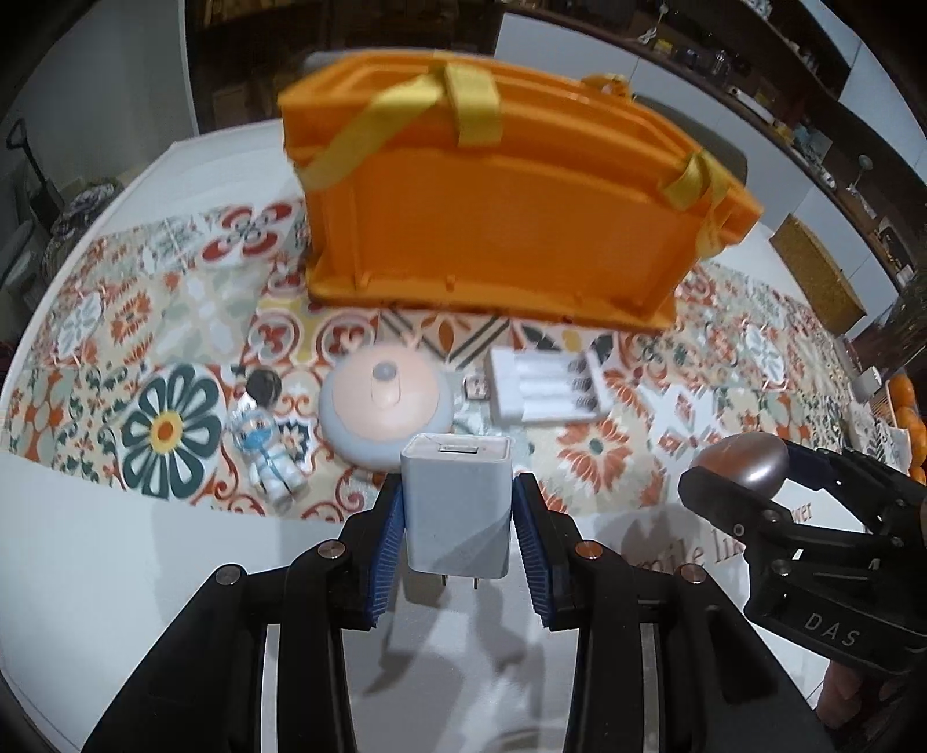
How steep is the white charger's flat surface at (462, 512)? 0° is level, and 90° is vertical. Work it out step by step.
Normal (right, down, forward): (-0.07, -0.06, -1.00)
Up: (0.16, -0.51, -0.85)
Result: 30°.

